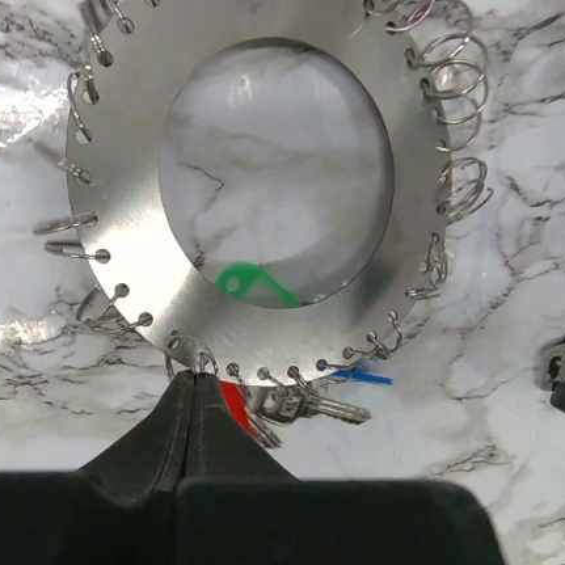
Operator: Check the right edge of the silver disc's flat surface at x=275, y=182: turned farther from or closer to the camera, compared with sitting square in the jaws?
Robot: farther
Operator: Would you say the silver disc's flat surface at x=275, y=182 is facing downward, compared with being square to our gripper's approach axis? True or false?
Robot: false
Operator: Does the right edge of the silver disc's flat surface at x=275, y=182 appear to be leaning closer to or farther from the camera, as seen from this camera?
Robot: farther
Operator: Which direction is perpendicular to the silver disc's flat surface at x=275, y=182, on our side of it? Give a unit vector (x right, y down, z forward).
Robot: (0.30, 0.25, -0.92)
